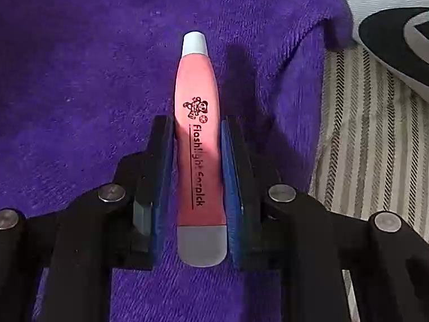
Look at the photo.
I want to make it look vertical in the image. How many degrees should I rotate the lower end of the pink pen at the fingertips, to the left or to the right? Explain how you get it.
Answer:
Ends: lower 205,267; upper 192,31
Result: Turn it to the left by 3°.
